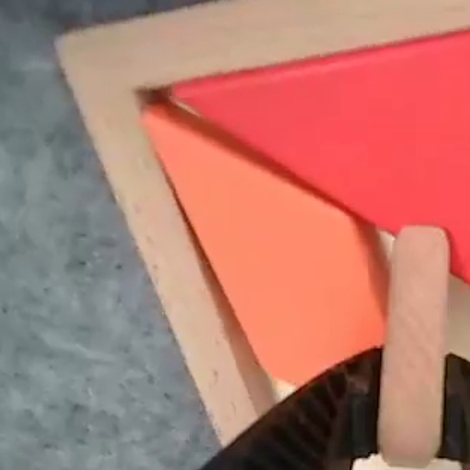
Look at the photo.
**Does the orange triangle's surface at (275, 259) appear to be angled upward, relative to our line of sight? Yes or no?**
No.

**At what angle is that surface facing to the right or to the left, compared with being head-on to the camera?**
Left by 11°.

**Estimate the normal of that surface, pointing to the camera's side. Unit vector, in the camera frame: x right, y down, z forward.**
x=-0.21, y=0.45, z=-0.87

